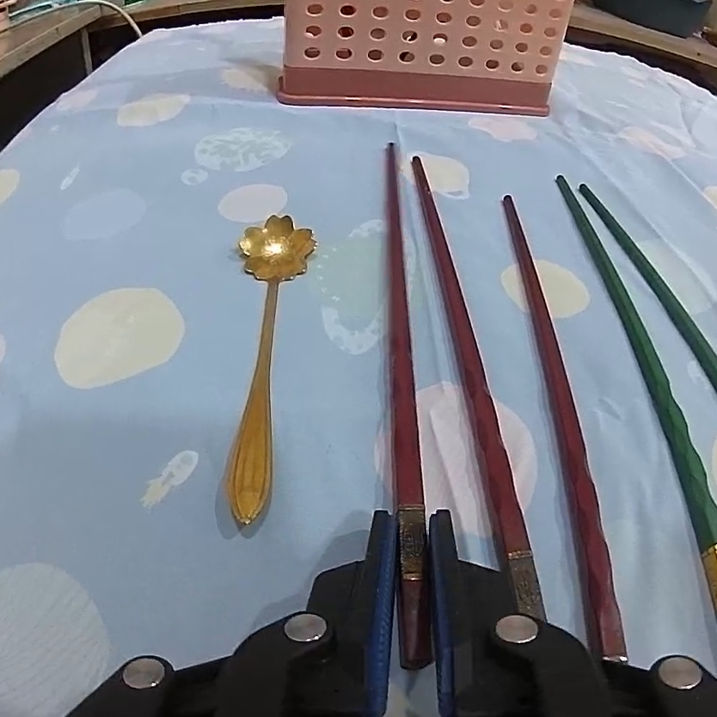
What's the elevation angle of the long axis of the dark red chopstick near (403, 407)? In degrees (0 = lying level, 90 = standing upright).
1 degree
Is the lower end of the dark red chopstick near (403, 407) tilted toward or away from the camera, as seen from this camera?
toward the camera
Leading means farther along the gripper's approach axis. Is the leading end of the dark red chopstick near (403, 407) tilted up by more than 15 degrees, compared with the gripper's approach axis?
yes
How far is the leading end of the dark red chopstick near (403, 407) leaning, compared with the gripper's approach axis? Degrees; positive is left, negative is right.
3
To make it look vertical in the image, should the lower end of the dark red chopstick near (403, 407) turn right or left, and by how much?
turn it 3 degrees left
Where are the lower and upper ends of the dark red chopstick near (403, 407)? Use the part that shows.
(418, 669) and (390, 144)
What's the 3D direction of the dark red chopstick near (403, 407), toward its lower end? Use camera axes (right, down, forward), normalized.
(-0.01, 0.74, -0.67)
